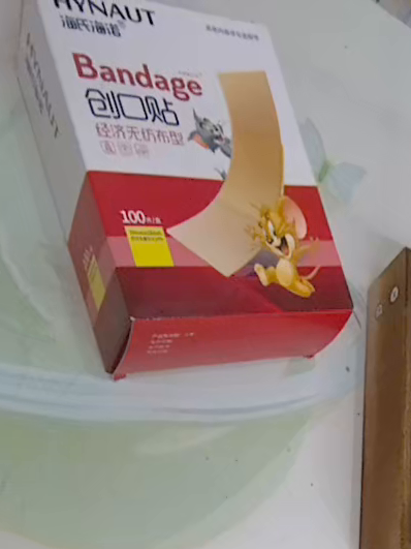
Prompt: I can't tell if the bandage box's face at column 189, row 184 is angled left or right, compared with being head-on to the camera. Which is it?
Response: right

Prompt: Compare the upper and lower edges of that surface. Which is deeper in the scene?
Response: upper

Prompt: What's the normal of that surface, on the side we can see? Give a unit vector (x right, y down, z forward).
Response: (0.31, -0.52, -0.79)

